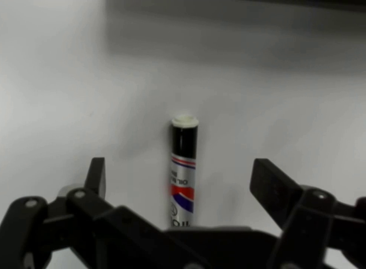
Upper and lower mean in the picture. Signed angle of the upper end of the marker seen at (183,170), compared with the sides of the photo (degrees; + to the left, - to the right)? -1
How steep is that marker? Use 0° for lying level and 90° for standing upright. 1°.
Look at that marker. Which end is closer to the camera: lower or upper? Upper.
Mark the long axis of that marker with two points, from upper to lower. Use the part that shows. (184,115) and (182,227)
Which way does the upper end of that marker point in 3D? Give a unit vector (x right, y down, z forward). (0.01, -0.95, -0.32)
